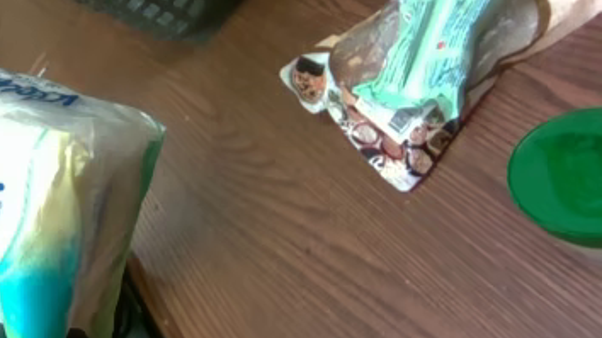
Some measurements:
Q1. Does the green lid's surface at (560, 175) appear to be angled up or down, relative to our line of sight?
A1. Up

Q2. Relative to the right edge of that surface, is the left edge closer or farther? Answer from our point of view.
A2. Farther

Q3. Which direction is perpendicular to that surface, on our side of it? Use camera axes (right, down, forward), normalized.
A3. x=-0.54, y=-0.32, z=-0.78

